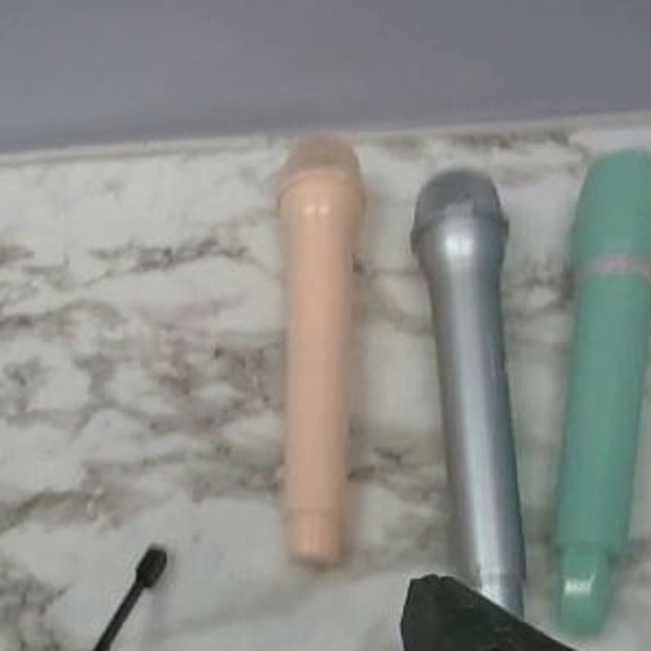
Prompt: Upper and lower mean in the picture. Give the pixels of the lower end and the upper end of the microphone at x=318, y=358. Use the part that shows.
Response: x=316, y=564 and x=319, y=139

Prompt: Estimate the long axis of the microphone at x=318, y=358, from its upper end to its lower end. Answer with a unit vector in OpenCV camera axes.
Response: [0.00, 0.90, -0.44]

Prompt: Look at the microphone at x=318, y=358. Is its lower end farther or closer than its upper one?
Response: closer

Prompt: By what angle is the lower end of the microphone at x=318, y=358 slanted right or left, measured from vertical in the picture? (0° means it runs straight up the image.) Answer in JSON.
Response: {"direction": "none", "degrees": 0}

